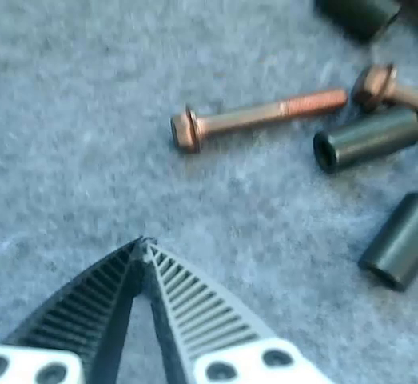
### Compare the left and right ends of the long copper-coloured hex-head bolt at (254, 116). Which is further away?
The right end.

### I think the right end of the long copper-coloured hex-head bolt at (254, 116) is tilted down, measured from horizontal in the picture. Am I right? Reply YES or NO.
NO

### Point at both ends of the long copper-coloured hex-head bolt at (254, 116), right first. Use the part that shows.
(347, 96) and (172, 133)

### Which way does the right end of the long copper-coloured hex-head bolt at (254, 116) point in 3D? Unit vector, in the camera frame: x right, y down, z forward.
x=0.96, y=-0.21, z=0.19

